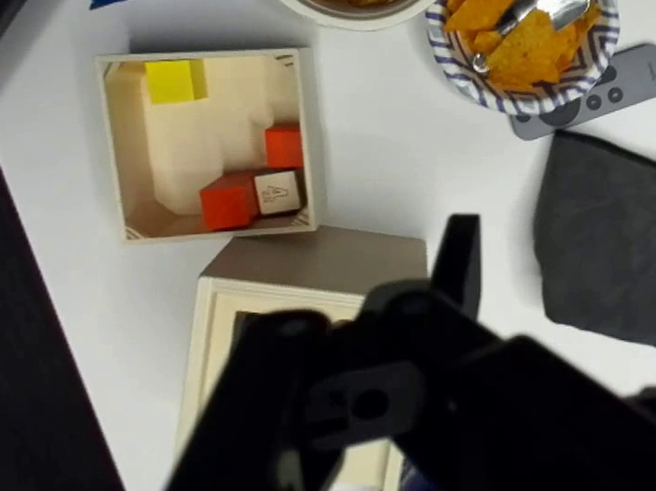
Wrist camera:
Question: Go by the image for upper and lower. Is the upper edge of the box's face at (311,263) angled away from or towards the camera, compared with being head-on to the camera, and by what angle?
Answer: away from the camera by 70 degrees

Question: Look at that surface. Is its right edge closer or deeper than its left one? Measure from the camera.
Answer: deeper

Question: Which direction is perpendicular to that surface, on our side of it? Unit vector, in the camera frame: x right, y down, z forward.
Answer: [0.12, -0.94, -0.31]

